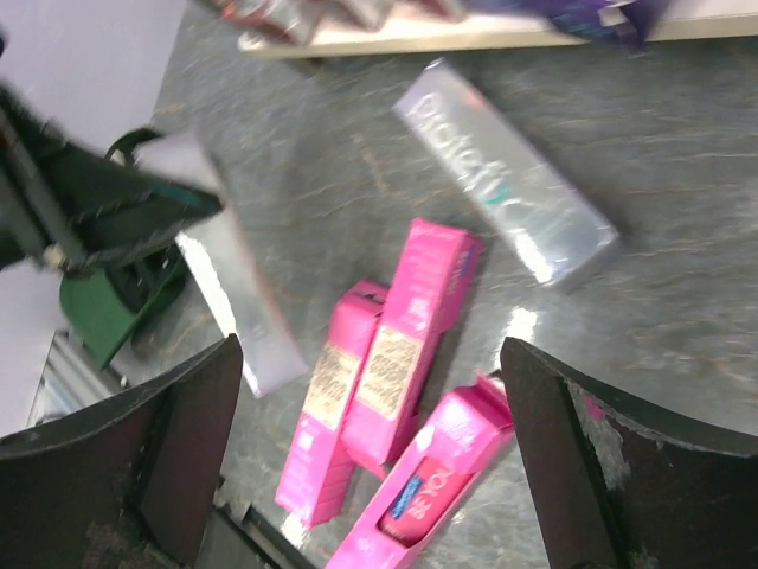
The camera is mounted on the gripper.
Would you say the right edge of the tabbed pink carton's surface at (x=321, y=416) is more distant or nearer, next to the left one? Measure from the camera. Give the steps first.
Normal (right, down, forward): [-0.57, -0.13, -0.81]
Result: Nearer

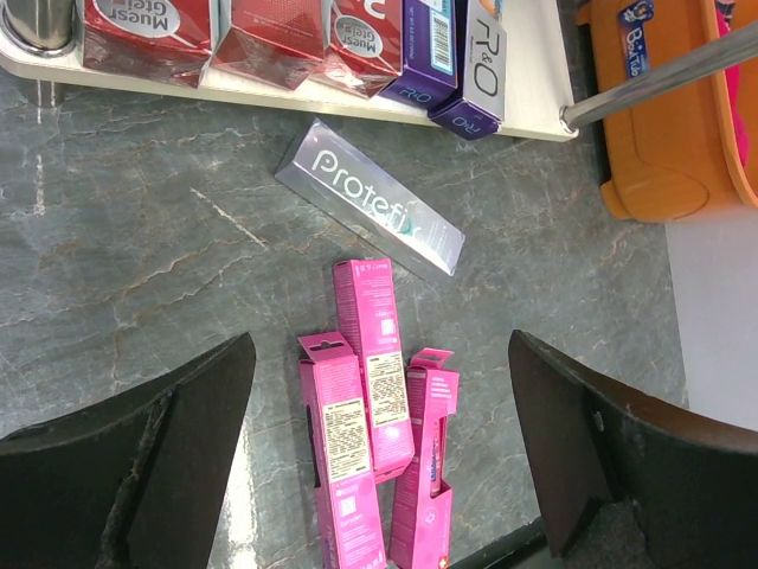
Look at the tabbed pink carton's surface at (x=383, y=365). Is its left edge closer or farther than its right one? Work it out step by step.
Normal (right, down, forward): [0.56, -0.11, -0.82]
Result: Closer

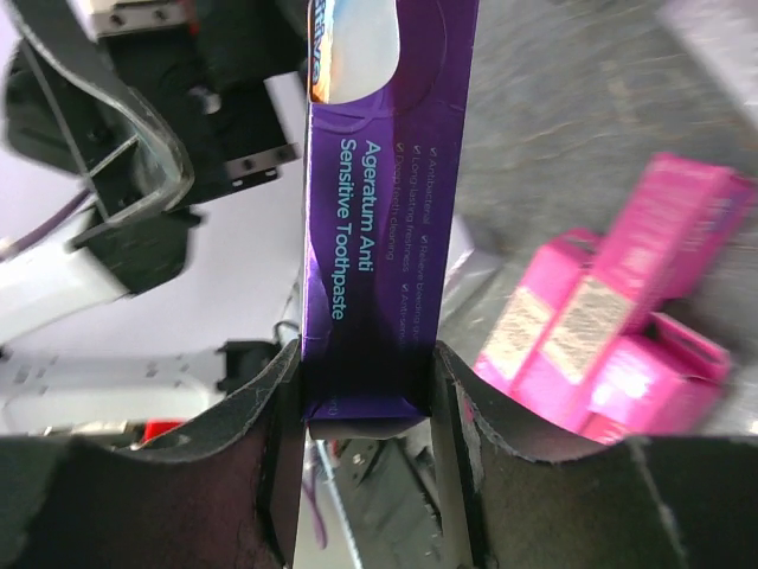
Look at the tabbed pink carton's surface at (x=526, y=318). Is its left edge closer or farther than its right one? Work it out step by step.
Normal (right, down, forward): [-0.86, -0.22, -0.47]
Result: Farther

